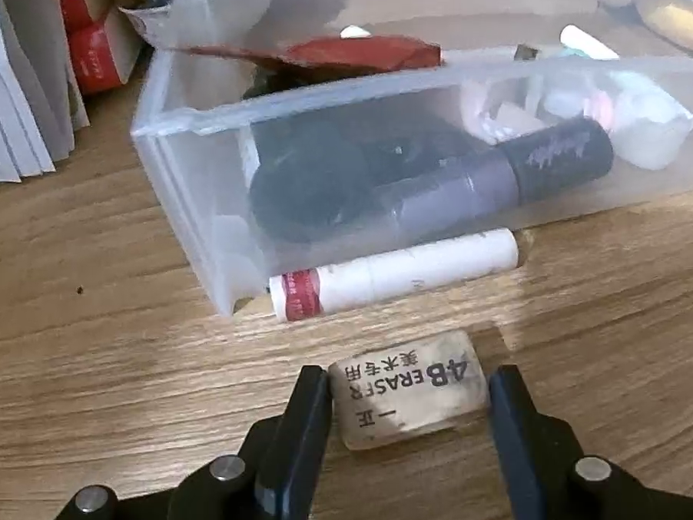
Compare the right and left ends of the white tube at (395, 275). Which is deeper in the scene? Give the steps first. Ends: right (516, 244); left (273, 305)
Axis, left to right (right, down, forward): x=0.97, y=-0.23, z=0.08
Result: Right.
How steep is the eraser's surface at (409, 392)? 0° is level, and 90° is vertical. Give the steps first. Normal (right, down, forward): x=-0.09, y=-0.60, z=-0.80
Up: x=-0.08, y=-0.62, z=-0.78
Result: 2 degrees.
